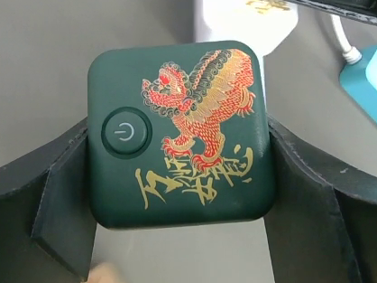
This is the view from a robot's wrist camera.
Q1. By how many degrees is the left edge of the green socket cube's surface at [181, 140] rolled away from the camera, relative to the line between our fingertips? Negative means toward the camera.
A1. 1

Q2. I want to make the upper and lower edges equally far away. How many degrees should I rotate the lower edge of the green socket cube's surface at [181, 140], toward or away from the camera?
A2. turn it away from the camera by 6°

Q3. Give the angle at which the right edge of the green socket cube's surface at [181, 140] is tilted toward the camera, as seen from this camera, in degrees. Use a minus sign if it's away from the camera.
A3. 1

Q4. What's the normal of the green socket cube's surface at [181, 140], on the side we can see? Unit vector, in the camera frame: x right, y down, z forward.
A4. (0.00, -0.11, -0.99)

